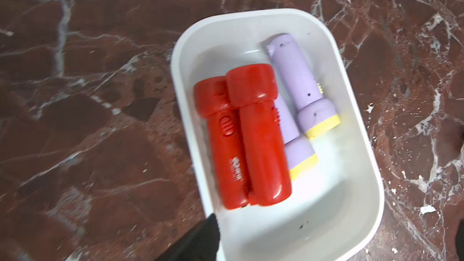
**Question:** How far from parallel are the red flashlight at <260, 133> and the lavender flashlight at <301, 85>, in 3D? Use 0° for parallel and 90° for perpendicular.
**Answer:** 20 degrees

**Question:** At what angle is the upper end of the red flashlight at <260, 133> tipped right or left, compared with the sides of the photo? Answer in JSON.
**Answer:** {"direction": "left", "degrees": 11}

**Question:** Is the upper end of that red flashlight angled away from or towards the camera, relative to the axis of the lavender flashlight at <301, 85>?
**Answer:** Towards

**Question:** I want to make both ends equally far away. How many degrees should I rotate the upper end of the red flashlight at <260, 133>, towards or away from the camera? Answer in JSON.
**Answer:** {"turn": "away", "degrees": 4}

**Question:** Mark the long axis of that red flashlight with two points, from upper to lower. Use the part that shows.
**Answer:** <247, 65> and <274, 203>

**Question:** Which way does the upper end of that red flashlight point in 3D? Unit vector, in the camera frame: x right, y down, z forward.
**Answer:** [-0.22, -0.98, -0.04]

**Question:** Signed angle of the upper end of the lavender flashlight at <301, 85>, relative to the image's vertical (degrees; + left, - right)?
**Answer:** 27

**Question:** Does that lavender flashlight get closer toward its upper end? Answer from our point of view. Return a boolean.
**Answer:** False

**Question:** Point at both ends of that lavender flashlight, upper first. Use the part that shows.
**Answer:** <276, 36> and <325, 132>

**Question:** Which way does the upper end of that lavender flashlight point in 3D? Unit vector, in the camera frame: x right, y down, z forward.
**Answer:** [-0.40, -0.88, 0.24]

